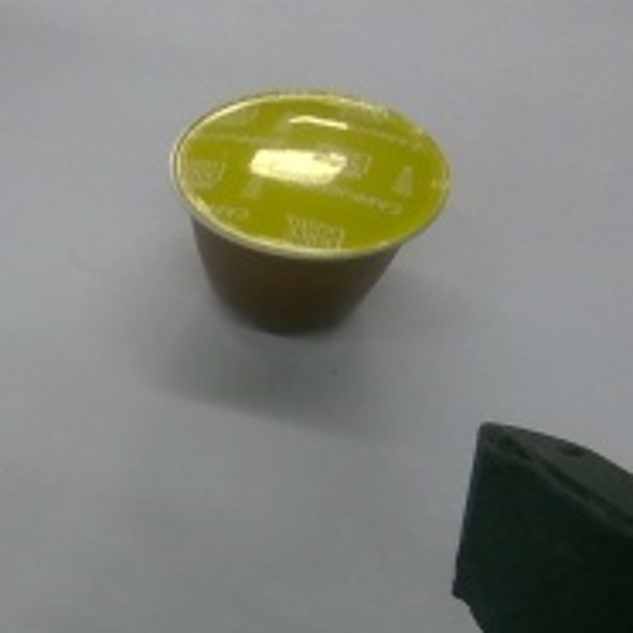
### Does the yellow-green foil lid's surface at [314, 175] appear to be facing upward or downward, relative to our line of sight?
Upward

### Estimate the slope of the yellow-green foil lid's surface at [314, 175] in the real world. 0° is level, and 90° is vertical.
2 degrees

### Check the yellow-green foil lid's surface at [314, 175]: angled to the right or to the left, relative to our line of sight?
To the right

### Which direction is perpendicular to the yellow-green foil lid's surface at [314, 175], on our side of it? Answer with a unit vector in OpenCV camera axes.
(0.16, -0.66, -0.73)

